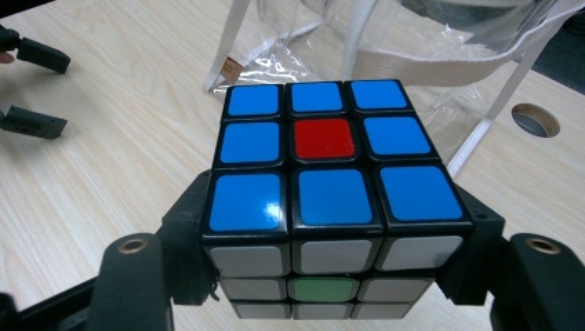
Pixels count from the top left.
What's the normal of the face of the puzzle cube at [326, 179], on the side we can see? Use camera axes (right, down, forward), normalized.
[-0.03, -0.64, -0.77]
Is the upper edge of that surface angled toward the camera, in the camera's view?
nope
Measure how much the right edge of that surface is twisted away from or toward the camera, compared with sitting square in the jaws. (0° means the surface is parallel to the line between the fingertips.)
2 deg toward
